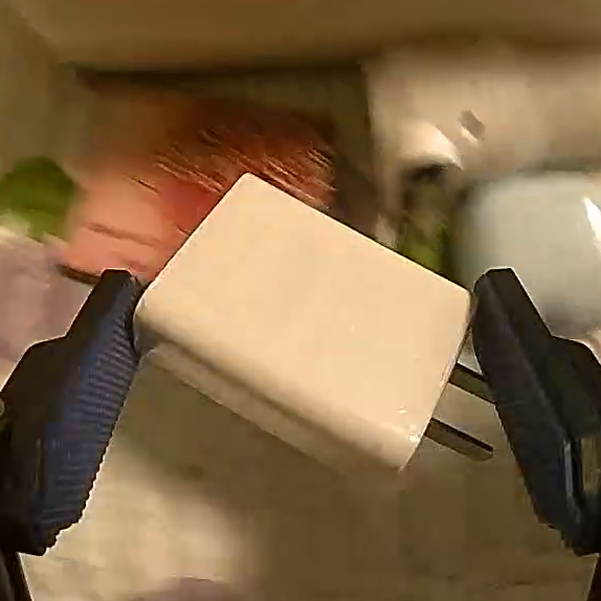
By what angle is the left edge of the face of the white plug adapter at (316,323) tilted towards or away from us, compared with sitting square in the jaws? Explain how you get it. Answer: Normal (right, down, forward): (0.14, -0.51, -0.85)
Line between the fingertips: (1.00, 0.00, 0.01)
Result: Towards by 8 degrees.
